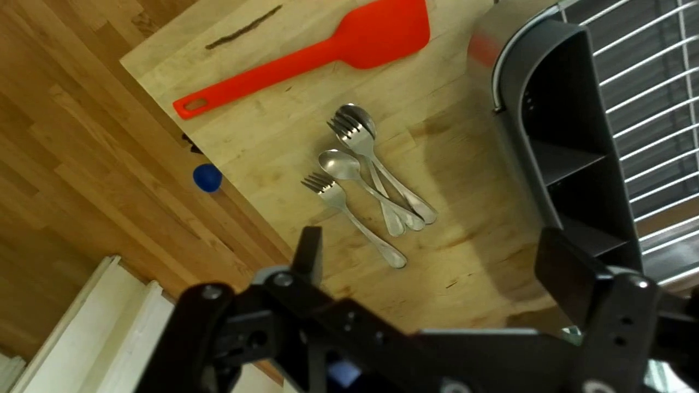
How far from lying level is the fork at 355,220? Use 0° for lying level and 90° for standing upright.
0°
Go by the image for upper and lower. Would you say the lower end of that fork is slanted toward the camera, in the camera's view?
no
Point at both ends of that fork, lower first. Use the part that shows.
402,268 and 310,172
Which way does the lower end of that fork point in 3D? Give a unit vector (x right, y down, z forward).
[0.61, 0.65, 0.45]
